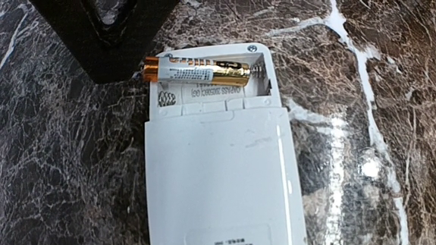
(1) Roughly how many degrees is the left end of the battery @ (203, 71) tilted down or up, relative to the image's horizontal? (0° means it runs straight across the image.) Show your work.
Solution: Ends: left (143, 69); right (263, 77)
Result: 4 deg up.
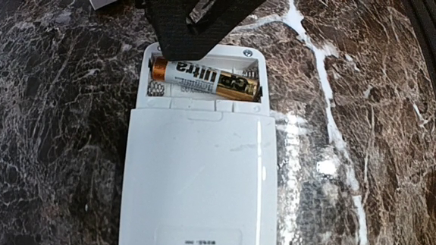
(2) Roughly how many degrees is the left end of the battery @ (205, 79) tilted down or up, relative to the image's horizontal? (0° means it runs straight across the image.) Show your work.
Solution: Ends: left (149, 67); right (260, 93)
Result: 13 deg up.
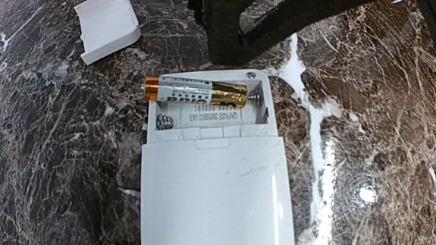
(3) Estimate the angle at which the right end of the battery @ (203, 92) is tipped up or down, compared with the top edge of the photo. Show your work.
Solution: Ends: right (262, 101); left (145, 87)
Result: 7 deg down.
